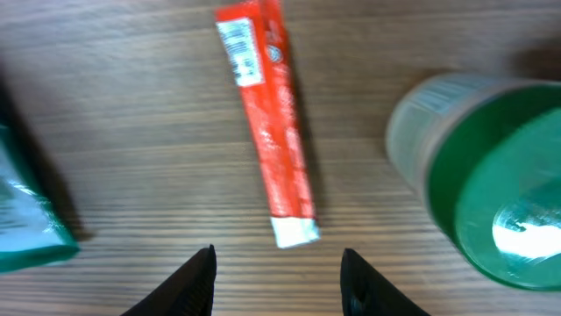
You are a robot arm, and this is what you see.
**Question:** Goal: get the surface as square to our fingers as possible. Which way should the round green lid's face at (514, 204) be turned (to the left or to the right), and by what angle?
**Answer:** Turn it 6 degrees right.

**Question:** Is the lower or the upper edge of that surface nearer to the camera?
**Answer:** Upper.

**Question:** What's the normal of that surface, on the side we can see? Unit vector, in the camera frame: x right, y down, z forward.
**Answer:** [-0.10, 0.33, -0.94]

